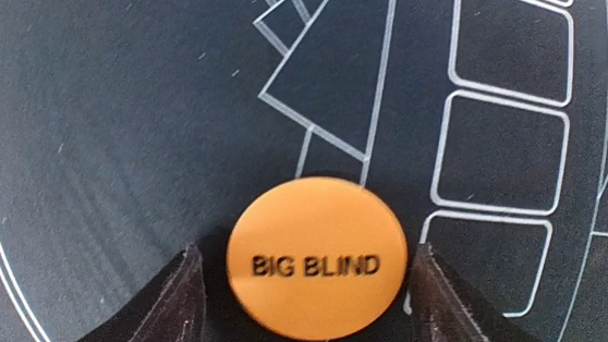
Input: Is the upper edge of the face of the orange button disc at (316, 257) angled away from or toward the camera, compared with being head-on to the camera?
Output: toward
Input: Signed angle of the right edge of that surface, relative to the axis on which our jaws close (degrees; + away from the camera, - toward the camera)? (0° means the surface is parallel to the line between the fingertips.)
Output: 0
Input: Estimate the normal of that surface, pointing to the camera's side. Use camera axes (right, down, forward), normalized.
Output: x=-0.02, y=0.07, z=-1.00
